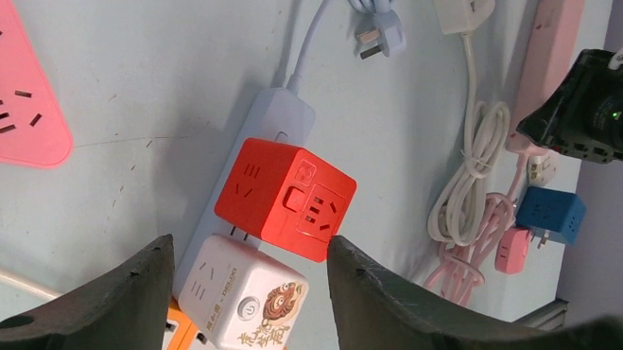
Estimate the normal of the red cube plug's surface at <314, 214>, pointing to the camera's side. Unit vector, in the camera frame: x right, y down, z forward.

(0.61, 0.13, -0.78)

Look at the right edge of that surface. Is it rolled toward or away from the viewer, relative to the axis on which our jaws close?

Away.

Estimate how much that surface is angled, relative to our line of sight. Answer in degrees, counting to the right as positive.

39

